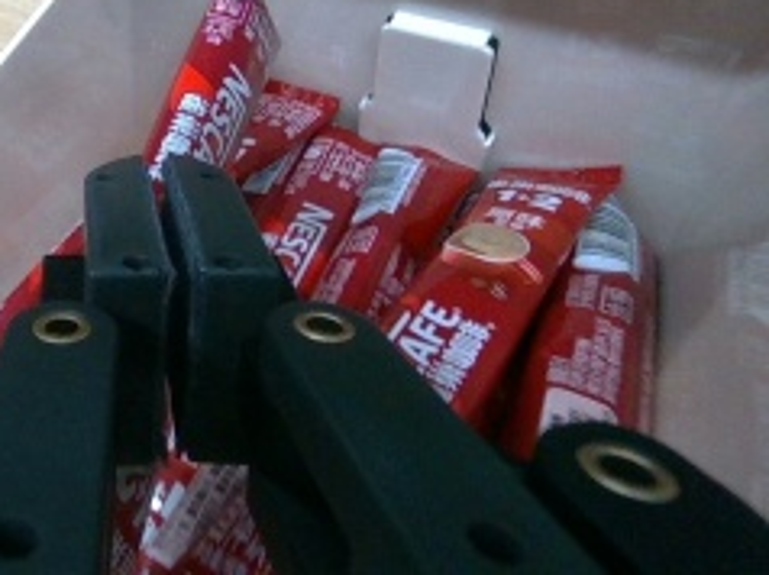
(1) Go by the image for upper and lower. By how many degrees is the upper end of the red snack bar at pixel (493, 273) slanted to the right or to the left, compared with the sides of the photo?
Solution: right by 33 degrees
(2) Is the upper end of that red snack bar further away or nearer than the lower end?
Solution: further away
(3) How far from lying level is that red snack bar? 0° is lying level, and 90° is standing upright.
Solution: 18 degrees
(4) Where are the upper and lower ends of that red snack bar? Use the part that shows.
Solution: (572, 149) and (418, 390)
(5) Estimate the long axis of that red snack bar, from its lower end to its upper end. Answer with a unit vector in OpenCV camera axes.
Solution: (0.44, -0.61, 0.66)
